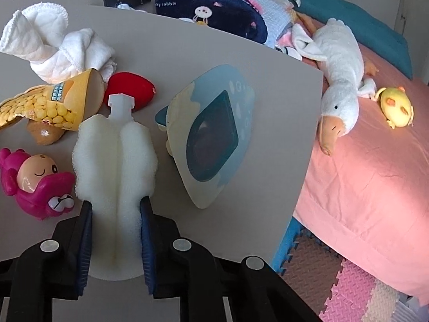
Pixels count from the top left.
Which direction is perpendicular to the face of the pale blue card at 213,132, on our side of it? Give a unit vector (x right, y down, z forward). (0.83, 0.18, -0.54)
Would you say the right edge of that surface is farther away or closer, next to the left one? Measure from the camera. Farther away.
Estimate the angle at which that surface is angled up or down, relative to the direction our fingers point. Up by 7 degrees.
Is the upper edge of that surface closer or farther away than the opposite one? Closer.
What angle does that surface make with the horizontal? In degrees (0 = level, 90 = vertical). 62 degrees.
